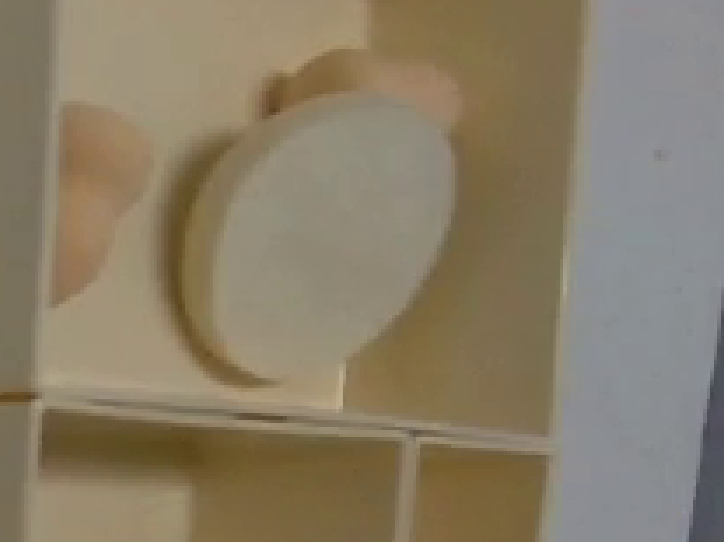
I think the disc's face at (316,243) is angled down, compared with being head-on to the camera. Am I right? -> Yes
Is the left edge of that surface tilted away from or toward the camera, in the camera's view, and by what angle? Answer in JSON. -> {"direction": "toward", "degrees": 46}
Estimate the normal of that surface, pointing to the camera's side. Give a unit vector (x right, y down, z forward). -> x=0.71, y=0.30, z=-0.64
